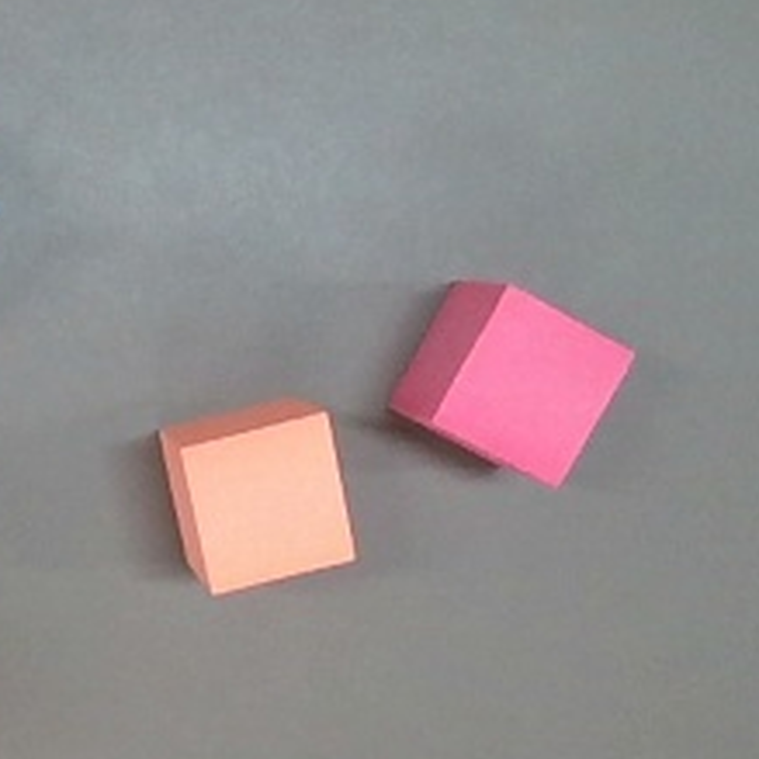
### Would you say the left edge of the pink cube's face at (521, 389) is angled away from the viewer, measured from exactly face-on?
nope

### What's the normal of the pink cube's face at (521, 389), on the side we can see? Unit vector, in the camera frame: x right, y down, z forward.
(0.28, 0.08, -0.96)

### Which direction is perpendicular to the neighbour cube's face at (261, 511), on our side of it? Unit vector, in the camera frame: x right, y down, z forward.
(0.29, 0.12, -0.95)

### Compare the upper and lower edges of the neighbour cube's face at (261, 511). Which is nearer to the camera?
upper

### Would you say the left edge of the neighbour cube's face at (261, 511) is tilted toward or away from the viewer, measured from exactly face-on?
toward

